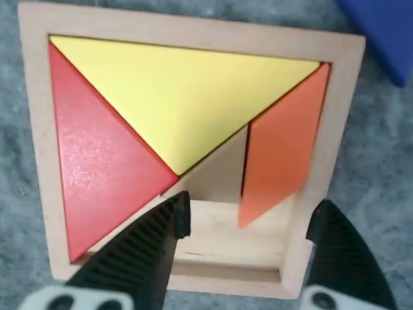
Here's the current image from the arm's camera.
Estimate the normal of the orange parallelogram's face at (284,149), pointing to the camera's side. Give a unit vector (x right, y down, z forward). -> x=-0.02, y=0.36, z=-0.93
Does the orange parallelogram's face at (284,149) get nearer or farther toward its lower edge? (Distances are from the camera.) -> farther
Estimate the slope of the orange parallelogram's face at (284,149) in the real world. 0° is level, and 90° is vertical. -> 0 degrees
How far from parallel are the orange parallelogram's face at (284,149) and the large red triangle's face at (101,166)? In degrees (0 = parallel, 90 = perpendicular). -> 0 degrees
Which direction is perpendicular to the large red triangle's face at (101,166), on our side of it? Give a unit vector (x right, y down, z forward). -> x=-0.03, y=0.35, z=-0.93
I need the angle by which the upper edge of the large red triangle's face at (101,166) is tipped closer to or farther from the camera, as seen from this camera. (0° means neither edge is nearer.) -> 24 degrees closer
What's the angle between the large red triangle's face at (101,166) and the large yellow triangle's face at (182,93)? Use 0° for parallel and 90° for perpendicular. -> 0 degrees
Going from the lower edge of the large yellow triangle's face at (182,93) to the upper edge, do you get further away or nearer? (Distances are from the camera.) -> nearer
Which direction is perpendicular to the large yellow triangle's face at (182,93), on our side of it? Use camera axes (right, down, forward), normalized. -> x=-0.02, y=0.36, z=-0.93
